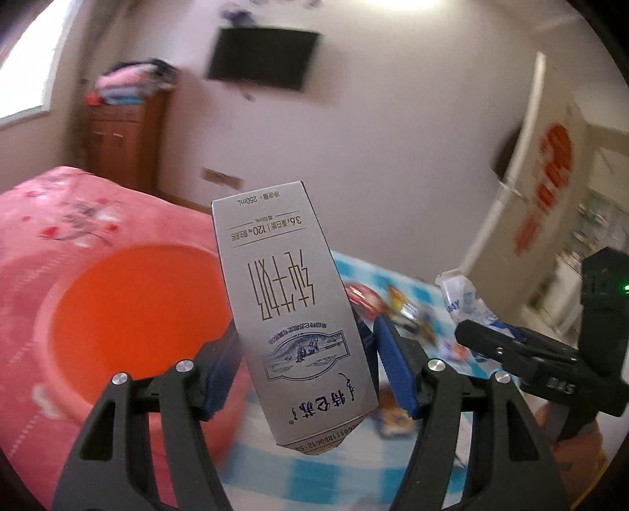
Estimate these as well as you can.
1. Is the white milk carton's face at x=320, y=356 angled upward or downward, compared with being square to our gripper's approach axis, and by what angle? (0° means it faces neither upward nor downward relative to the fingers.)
up by 34°
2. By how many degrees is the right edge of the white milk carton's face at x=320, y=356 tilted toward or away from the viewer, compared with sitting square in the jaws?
away by 7°
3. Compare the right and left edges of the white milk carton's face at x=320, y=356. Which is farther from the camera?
right
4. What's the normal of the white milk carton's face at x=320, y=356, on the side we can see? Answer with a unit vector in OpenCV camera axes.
x=0.16, y=-0.32, z=-0.94
